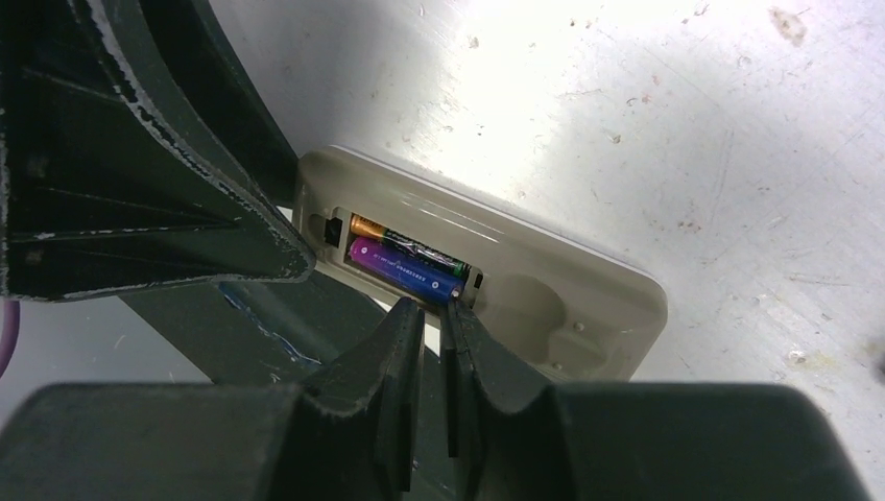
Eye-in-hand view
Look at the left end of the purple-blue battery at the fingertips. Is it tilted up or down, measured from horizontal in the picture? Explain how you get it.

Ends: left [351, 246]; right [458, 297]
Result: up

